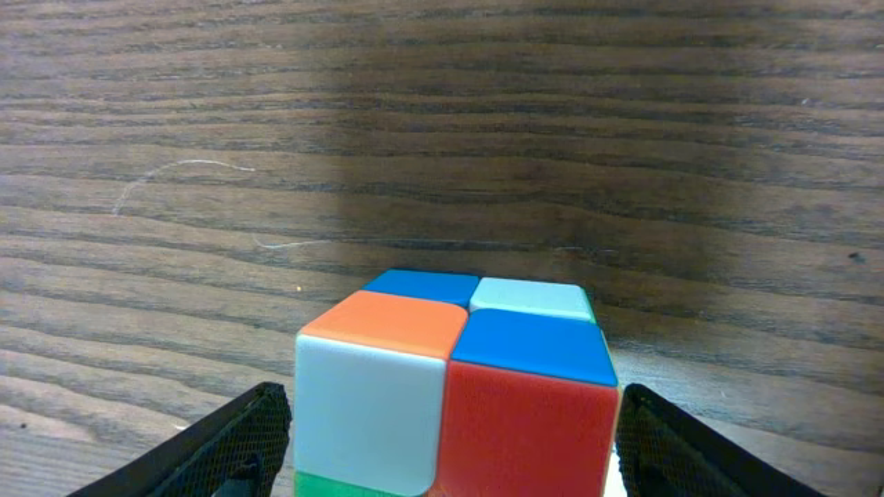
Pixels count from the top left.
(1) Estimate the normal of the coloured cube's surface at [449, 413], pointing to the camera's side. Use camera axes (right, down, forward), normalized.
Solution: (-0.21, 0.13, -0.97)
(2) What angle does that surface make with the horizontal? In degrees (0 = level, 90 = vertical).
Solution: 2°
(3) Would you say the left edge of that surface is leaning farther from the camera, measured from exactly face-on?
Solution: Yes
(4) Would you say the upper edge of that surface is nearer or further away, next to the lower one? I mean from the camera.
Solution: Nearer
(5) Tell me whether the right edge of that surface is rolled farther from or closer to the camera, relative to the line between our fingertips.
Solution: Closer
